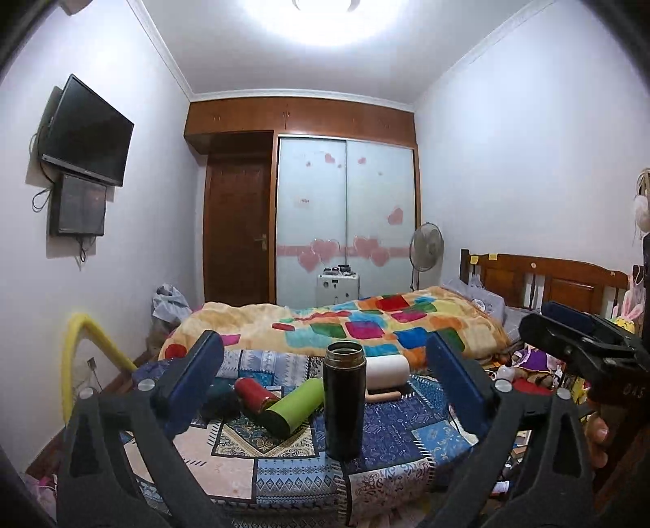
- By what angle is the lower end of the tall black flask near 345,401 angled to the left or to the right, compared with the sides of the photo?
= 2° to the left.
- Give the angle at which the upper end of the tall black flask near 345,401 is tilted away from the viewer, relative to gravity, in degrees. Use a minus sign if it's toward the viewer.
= 3
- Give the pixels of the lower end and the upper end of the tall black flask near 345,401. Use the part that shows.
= 342,461 and 346,341
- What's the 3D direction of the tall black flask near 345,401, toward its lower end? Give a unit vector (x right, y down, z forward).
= (0.01, 1.00, 0.01)
